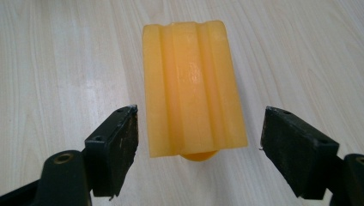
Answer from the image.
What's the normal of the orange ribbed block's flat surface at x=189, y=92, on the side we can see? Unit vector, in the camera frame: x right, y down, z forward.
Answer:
(0.07, -0.27, -0.96)
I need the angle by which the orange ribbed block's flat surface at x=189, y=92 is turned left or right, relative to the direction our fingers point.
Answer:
Right by 4°.
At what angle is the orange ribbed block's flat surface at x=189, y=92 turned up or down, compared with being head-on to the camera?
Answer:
Up by 19°.
